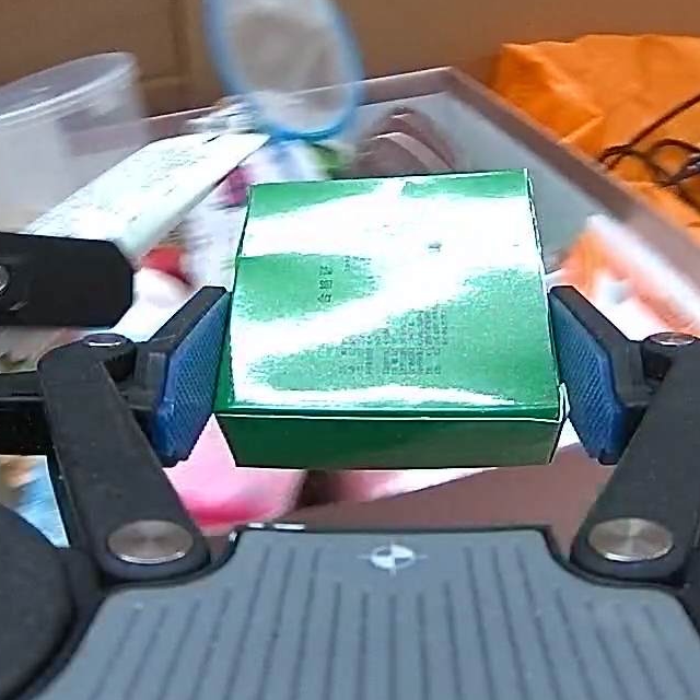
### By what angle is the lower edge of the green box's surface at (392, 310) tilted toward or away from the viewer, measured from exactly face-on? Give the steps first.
Normal (right, down, forward): (-0.10, -0.57, -0.82)
Result: 37 deg toward the viewer

